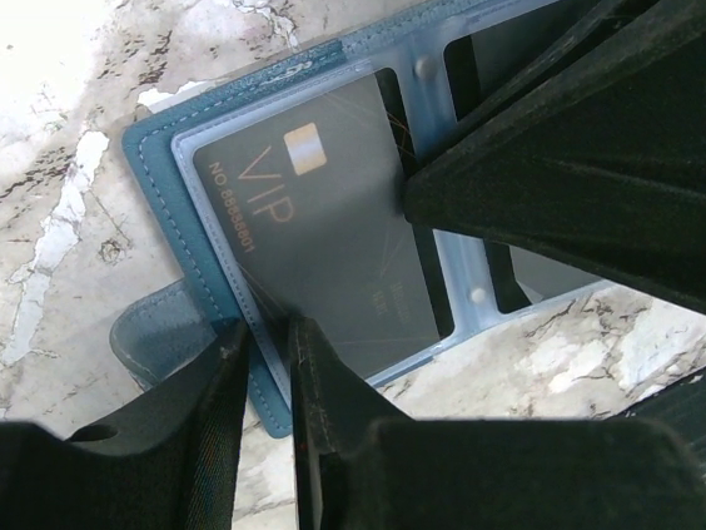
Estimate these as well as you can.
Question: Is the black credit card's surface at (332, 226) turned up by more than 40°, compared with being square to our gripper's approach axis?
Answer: no

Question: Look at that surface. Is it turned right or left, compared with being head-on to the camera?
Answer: right

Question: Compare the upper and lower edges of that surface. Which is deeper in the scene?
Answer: the lower edge

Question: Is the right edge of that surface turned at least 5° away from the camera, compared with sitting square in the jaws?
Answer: yes

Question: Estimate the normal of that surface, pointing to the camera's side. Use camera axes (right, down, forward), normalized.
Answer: x=0.38, y=0.34, z=-0.86

